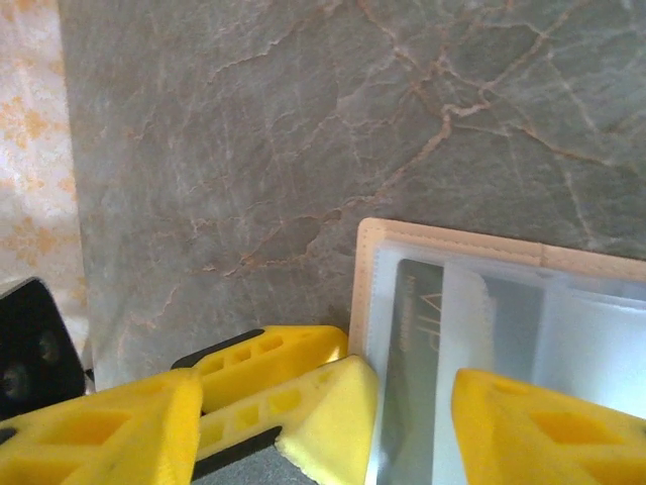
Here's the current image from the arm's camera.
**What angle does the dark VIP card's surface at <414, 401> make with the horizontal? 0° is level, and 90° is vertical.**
6°

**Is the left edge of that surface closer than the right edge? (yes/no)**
no

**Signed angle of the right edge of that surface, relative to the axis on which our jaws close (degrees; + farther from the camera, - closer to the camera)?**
-49

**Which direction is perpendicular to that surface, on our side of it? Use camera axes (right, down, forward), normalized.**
(-0.76, 0.03, -0.64)

